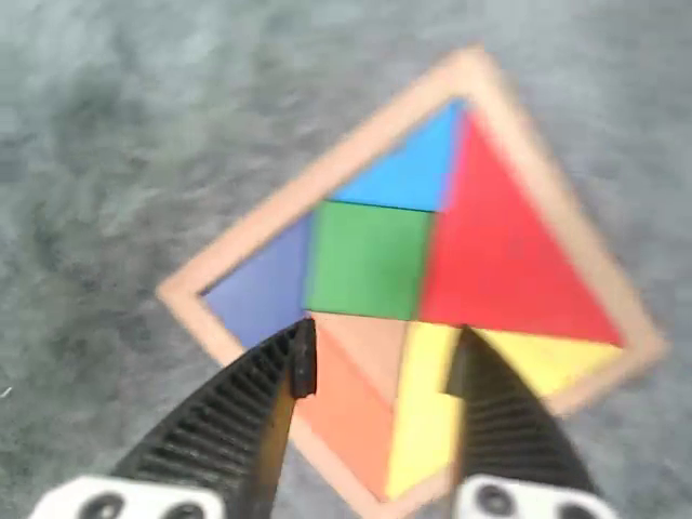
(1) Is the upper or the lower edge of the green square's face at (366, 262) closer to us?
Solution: upper
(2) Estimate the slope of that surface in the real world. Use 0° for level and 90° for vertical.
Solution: 3 degrees
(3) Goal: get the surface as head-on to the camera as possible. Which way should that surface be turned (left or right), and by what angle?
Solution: 0 degrees
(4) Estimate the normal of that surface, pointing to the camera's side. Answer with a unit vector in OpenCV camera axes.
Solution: [-0.05, 0.21, -0.98]
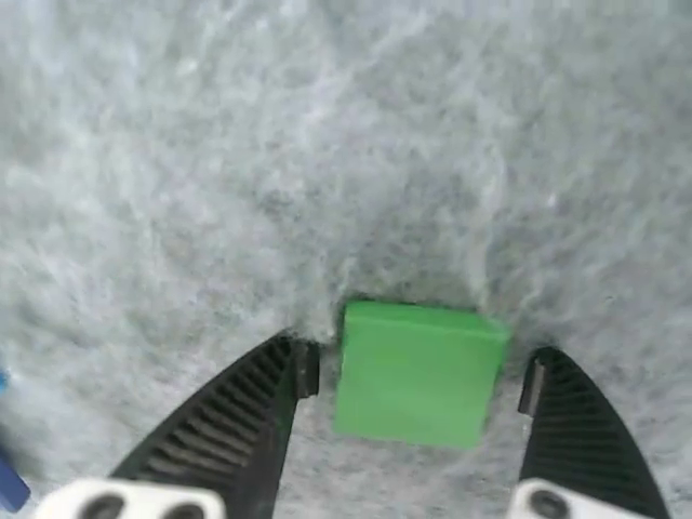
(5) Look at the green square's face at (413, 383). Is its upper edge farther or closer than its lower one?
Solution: closer
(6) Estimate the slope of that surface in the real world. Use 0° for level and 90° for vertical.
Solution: 1 degree
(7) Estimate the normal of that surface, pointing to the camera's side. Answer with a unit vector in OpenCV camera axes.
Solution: [-0.08, 0.47, -0.88]
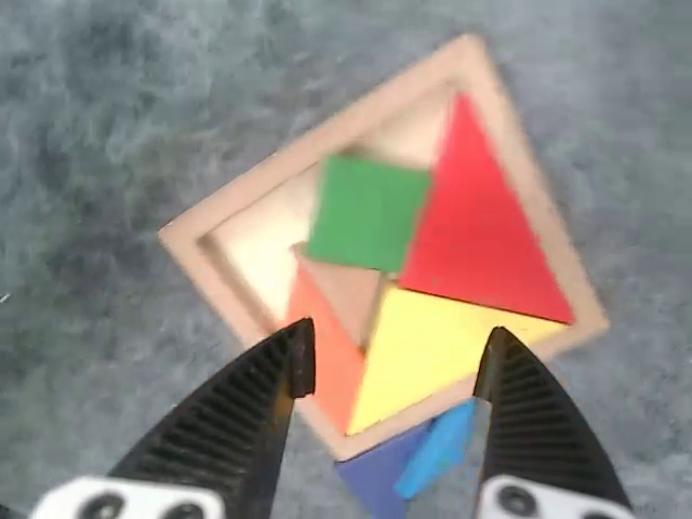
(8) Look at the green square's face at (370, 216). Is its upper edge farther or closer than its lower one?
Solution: closer
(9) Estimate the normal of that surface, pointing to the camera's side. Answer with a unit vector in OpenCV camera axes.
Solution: [-0.01, 0.32, -0.95]
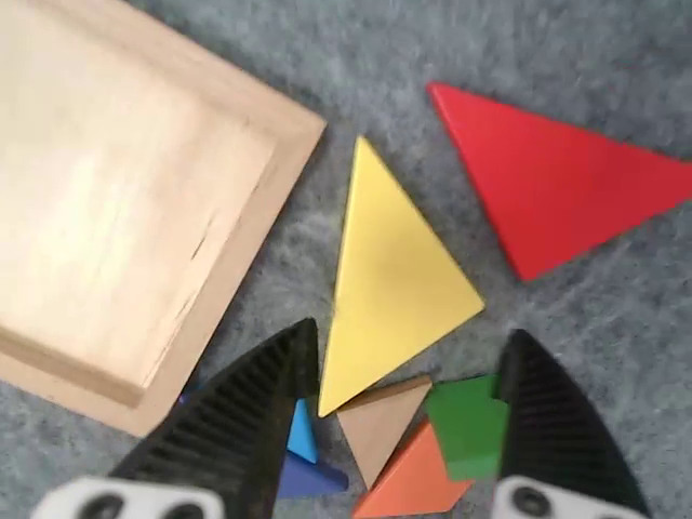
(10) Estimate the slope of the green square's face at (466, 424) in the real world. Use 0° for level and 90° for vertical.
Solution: 69 degrees
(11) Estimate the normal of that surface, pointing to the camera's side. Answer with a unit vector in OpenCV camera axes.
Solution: [-0.24, -0.75, -0.62]
